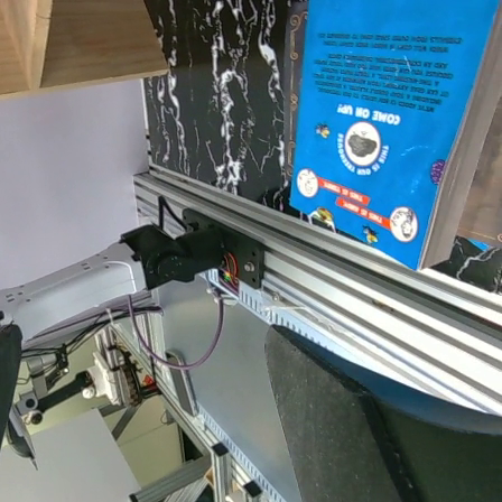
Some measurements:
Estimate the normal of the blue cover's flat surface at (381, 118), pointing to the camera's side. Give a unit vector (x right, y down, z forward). [-0.81, 0.26, -0.52]
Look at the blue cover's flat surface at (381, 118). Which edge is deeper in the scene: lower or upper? lower
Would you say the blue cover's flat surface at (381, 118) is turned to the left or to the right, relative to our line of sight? left
